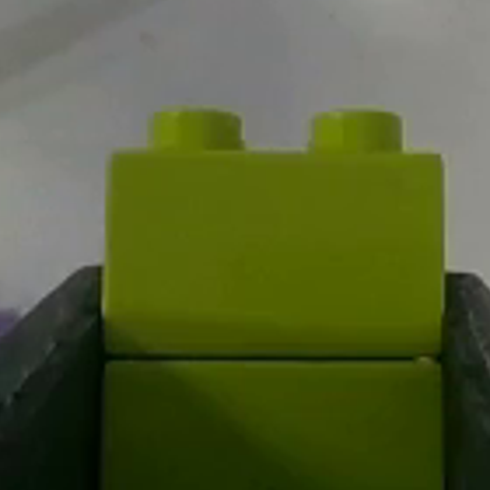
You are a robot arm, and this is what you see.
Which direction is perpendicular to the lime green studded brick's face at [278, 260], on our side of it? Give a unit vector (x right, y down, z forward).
x=-0.04, y=-0.22, z=-0.97
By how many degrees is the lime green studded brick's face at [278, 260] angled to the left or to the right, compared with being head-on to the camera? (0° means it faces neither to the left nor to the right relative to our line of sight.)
Left by 1 degree
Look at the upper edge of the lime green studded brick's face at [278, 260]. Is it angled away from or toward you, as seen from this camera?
Away
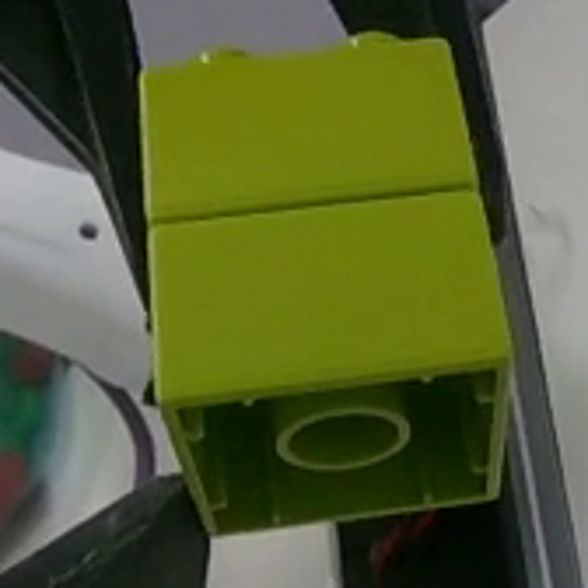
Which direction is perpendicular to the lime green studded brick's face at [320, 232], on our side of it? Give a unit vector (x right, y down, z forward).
x=-0.10, y=-0.53, z=-0.84
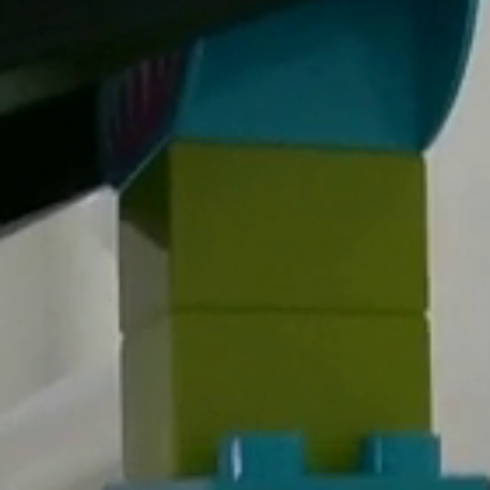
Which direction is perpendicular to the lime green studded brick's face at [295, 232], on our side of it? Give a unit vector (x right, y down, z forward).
x=0.20, y=-0.17, z=-0.96
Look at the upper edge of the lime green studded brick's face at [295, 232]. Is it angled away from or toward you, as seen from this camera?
Away
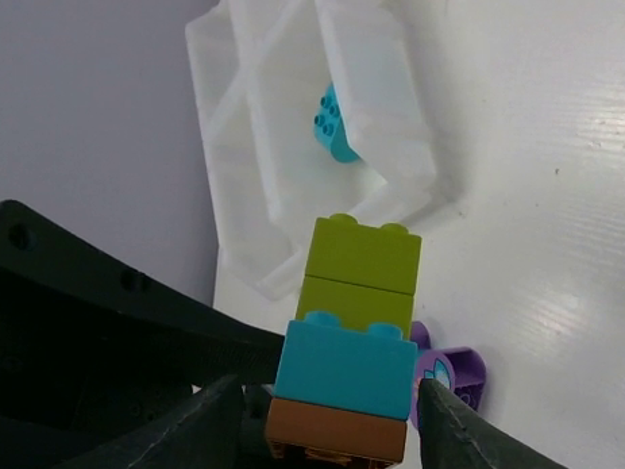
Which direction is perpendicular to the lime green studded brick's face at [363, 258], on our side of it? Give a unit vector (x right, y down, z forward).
x=0.06, y=-0.51, z=-0.86
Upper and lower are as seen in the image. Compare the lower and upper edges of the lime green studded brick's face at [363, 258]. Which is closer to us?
Lower
